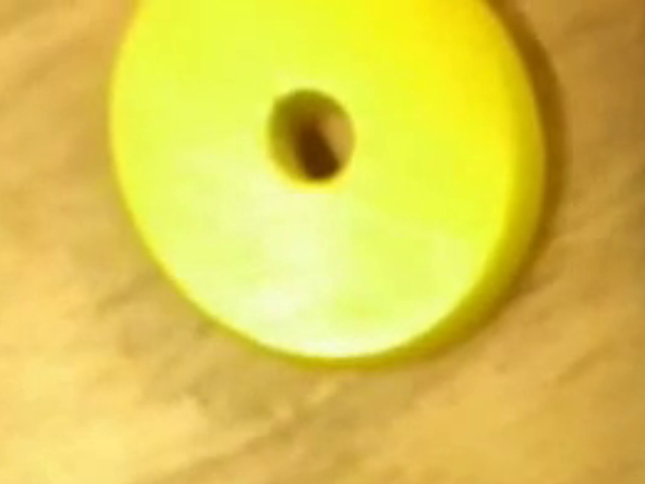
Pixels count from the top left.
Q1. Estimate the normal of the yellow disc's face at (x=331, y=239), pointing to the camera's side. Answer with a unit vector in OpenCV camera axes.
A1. (-0.29, -0.06, -0.96)

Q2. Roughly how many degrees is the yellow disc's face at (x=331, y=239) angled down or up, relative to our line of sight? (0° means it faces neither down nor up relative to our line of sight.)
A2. Up by 4°

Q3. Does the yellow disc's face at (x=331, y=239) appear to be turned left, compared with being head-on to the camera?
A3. Yep

